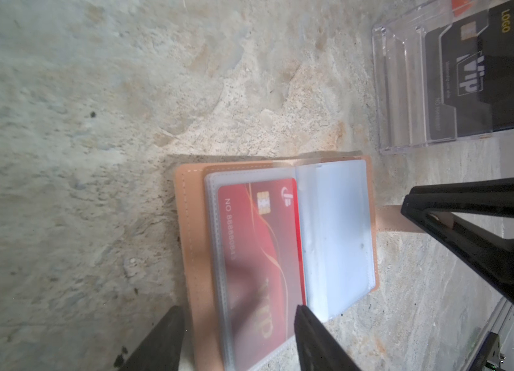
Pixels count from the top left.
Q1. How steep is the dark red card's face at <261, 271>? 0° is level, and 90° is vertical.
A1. 3 degrees

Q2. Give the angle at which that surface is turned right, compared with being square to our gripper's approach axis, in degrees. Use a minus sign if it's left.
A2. 36

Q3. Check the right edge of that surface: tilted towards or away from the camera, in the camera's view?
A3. Away

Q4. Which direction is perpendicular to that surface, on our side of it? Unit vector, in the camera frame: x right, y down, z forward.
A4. [0.62, -0.06, -0.79]

